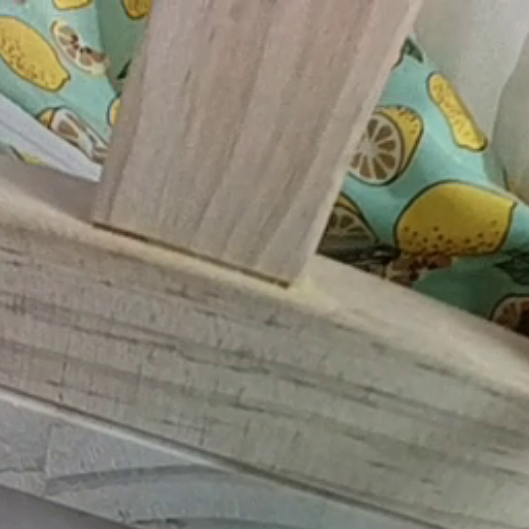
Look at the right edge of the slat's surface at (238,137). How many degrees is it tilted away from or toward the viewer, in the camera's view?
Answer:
Toward by 9°
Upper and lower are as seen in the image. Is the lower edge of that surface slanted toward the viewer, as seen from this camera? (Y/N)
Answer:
N
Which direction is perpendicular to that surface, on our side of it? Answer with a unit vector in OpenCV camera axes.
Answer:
[-0.11, 0.35, -0.93]
